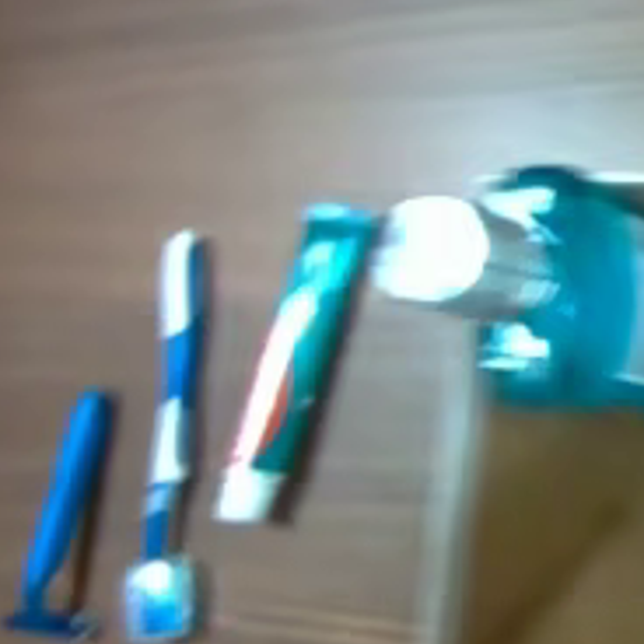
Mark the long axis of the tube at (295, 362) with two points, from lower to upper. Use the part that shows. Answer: (243, 524) and (346, 207)
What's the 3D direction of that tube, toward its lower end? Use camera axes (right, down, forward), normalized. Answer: x=-0.27, y=0.96, z=-0.03
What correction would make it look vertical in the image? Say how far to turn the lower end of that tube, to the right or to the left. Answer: Turn it 18 deg to the right
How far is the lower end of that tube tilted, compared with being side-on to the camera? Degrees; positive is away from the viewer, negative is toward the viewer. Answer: 0
